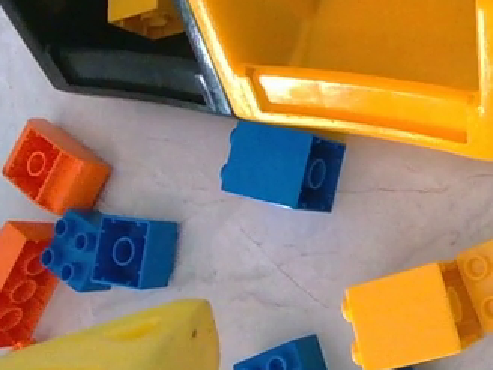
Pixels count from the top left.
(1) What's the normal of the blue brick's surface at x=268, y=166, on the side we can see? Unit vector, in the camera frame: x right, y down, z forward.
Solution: x=-0.58, y=-0.10, z=-0.80
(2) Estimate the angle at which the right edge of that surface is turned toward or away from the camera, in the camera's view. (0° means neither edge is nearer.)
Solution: Toward the camera by 34°
